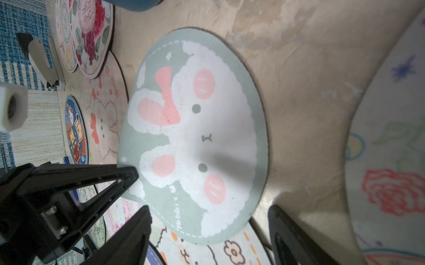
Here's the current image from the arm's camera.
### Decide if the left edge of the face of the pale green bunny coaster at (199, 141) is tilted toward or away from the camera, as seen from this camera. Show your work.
Normal (right, down, forward): (-0.52, 0.11, -0.85)
Result: Away.

